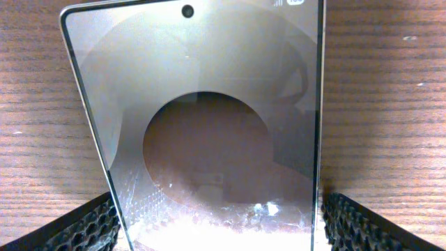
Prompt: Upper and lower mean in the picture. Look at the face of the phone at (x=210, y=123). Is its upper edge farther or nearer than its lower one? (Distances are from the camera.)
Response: Nearer

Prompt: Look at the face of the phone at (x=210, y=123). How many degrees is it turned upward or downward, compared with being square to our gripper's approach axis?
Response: 7 degrees upward

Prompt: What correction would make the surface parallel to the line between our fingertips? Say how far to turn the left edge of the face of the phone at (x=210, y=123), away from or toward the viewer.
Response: 0 degrees

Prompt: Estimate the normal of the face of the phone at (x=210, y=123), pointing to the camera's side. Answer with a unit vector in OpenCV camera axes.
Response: [0.00, 0.32, -0.95]

